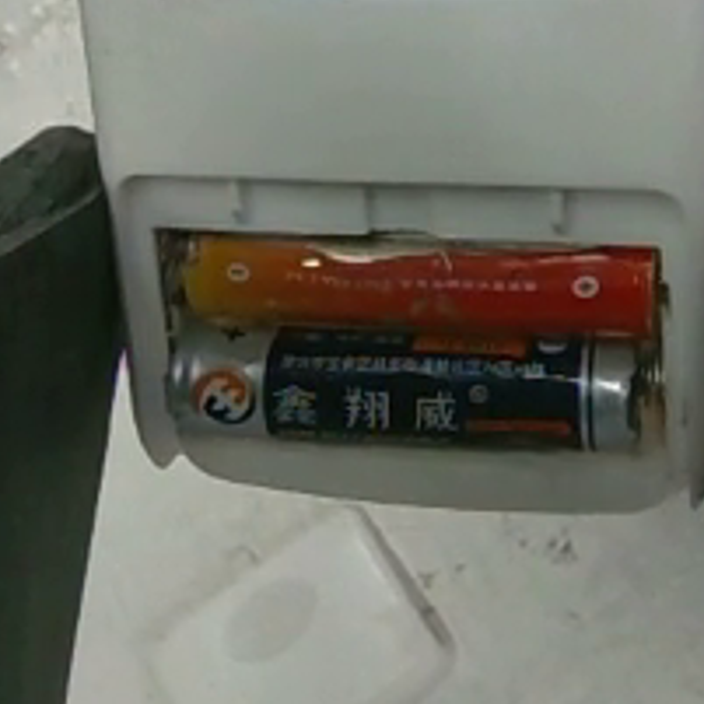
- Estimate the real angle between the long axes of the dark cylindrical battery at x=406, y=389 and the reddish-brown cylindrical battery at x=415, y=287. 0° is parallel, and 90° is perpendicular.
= 1 deg.
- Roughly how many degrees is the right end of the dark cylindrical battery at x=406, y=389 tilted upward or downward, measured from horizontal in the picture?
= 3 deg downward.
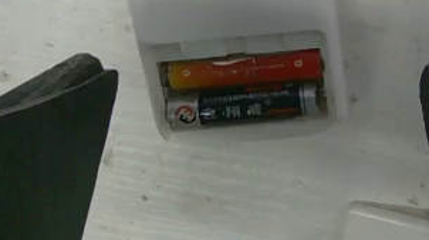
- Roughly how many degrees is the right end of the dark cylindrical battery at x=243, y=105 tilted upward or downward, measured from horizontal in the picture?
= 6 deg upward.
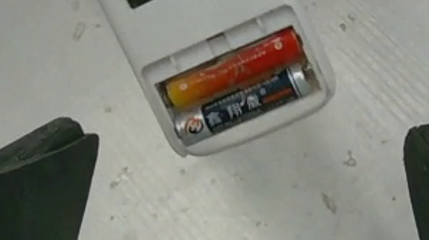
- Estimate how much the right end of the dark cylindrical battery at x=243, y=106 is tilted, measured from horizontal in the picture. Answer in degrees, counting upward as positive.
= 24
